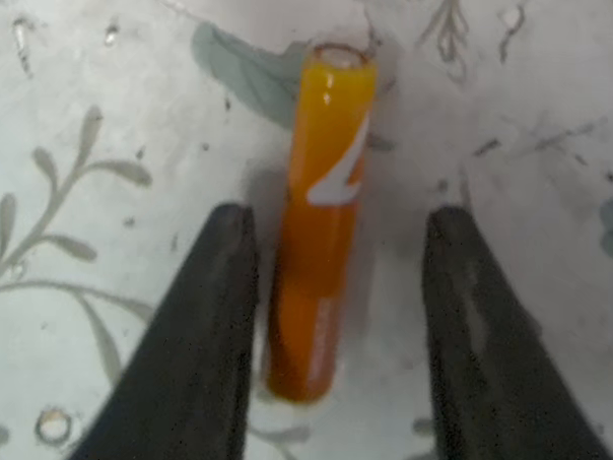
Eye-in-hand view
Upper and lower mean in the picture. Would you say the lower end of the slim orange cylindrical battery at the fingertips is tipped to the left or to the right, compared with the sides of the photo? Left.
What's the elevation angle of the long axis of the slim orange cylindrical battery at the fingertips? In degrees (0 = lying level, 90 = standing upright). 1 degree.
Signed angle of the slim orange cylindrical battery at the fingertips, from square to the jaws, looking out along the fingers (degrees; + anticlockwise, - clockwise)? -10
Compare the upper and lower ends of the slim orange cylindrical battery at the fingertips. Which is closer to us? Upper.
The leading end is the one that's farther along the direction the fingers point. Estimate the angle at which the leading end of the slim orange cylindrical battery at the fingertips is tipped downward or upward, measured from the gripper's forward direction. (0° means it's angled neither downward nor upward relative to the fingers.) Up by 68 degrees.
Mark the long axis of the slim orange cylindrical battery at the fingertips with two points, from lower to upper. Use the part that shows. (293, 401) and (346, 46)
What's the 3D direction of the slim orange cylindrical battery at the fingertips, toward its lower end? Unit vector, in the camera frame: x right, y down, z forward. x=-0.14, y=0.84, z=0.52
